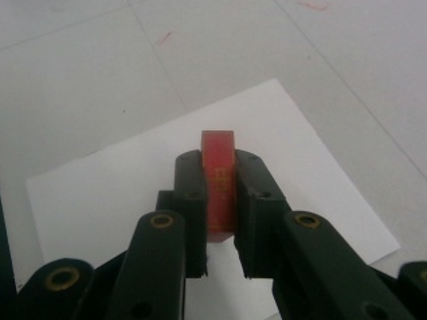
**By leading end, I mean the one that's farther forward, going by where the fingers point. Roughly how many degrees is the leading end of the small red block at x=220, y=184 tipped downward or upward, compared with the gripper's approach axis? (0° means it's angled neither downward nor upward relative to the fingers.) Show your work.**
Ends: upper x=215, y=130; lower x=225, y=241
Axis, lower to upper (right, down, forward): [-0.07, -0.89, 0.45]
Fingers: [-0.08, -0.31, 0.95]
Result: up by 45 degrees

